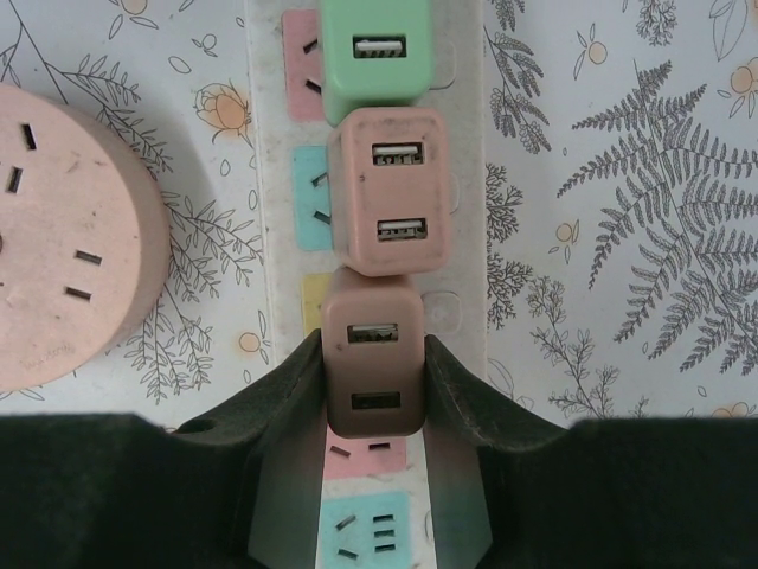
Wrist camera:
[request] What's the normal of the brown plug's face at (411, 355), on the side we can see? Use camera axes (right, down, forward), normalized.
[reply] (-0.01, 0.16, -0.99)
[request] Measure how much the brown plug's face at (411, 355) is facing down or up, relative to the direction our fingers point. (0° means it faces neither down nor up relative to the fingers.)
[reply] 40 deg up
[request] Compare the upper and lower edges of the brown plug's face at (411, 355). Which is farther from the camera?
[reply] the lower edge
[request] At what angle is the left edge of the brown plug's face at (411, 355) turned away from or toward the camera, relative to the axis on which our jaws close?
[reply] 0 deg
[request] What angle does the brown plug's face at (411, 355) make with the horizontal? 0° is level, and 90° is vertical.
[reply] 7 deg
